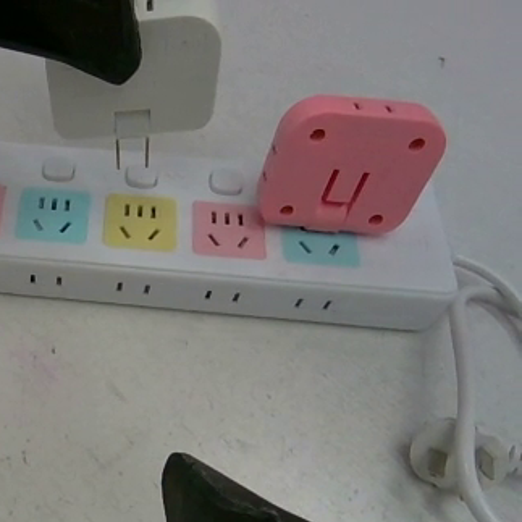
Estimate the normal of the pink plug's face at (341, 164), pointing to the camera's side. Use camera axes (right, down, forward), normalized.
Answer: (0.13, 0.60, -0.79)
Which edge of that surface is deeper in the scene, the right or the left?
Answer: the right edge
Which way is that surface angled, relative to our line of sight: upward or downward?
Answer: downward
